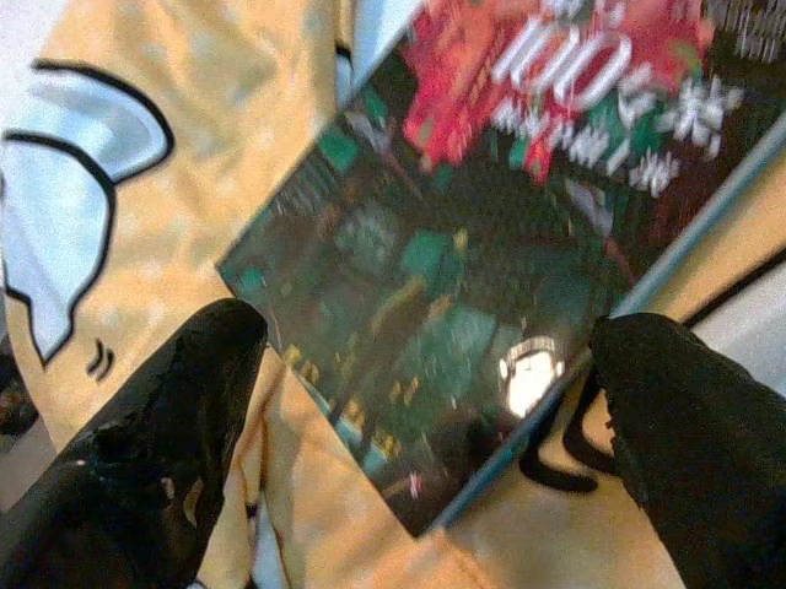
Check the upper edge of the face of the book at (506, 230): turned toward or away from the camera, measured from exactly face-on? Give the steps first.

Normal (right, down, forward): (-0.53, -0.31, -0.78)
Result: Away from the camera

